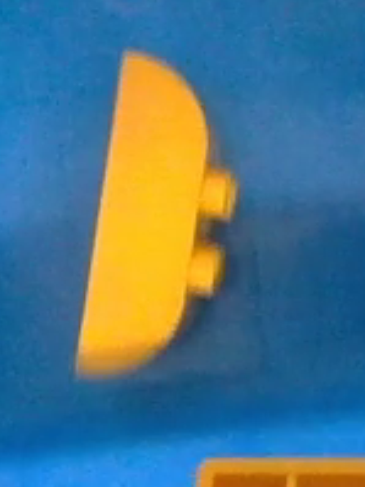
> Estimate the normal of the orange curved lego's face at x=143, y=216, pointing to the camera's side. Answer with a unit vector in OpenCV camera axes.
[-0.09, -0.03, -1.00]
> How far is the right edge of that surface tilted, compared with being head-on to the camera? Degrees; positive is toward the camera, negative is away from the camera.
7
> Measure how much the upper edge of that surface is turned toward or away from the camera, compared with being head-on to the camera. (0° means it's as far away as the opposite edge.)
3° away
